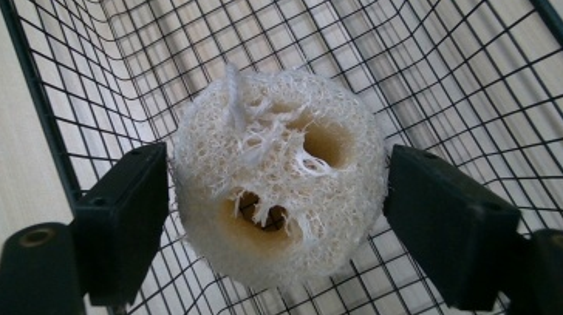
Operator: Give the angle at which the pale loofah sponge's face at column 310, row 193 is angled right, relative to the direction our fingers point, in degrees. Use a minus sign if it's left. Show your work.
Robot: Normal (right, down, forward): [0.09, 0.10, -0.99]
Fingers: [-0.11, -0.36, 0.93]
Result: -2
